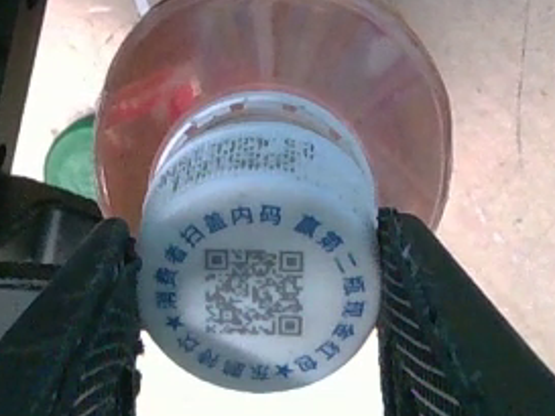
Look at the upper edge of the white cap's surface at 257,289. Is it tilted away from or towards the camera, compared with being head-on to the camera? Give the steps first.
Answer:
Normal (right, down, forward): (0.01, 0.39, -0.92)
Result: towards the camera
